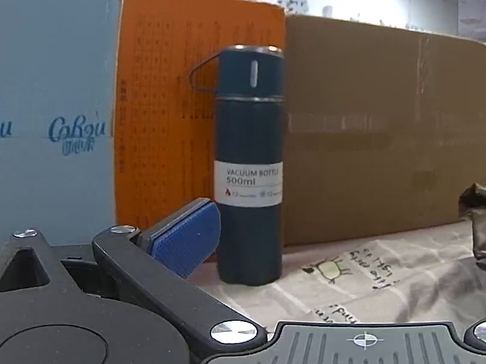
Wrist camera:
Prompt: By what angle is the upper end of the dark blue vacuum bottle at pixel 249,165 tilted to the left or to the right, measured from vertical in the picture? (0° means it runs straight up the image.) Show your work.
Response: Ends: upper 250,45; lower 254,285
Result: to the left by 1 deg

